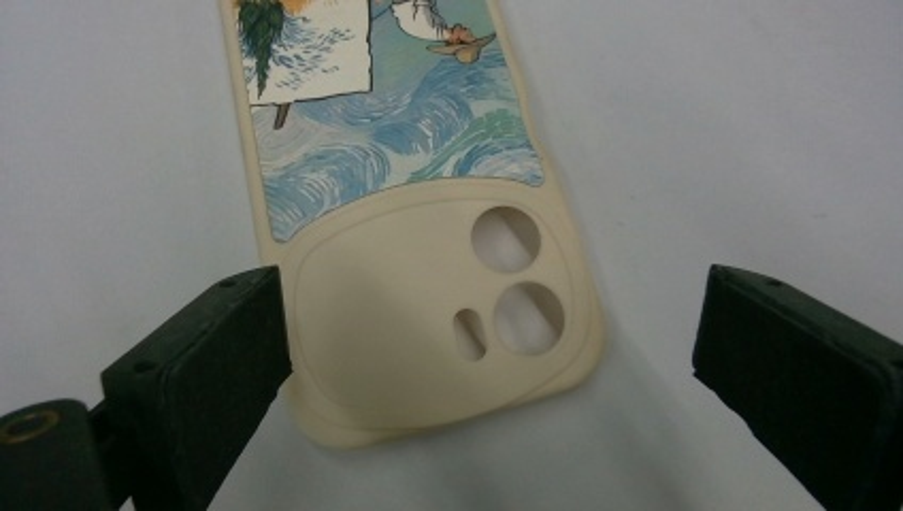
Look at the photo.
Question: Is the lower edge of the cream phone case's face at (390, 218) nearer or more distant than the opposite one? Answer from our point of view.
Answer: Nearer

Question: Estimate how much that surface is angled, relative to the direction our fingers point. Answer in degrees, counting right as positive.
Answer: 2

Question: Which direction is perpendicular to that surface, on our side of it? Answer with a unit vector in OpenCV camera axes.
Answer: [0.04, -0.27, -0.96]

